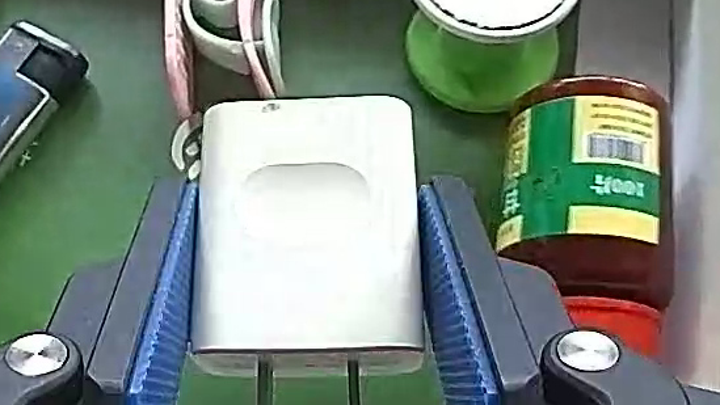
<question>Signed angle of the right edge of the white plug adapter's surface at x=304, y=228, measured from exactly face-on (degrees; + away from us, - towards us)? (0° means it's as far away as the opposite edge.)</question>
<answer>-4</answer>
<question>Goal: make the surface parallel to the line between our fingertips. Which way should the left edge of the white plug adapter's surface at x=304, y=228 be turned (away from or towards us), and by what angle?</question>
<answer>turn it 4° towards us</answer>
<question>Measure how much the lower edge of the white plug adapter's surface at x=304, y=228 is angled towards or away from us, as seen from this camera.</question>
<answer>21° towards</answer>
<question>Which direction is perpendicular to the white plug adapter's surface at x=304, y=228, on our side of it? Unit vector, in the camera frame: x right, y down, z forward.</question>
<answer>[0.00, -0.38, -0.92]</answer>
